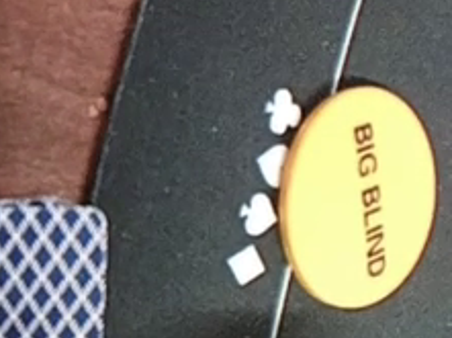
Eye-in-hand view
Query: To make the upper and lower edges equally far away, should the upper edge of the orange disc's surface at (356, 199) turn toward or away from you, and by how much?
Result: turn it away from me by 7 degrees
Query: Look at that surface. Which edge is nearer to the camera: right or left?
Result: left
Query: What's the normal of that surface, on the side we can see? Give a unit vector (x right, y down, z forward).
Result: [0.53, 0.05, -0.85]
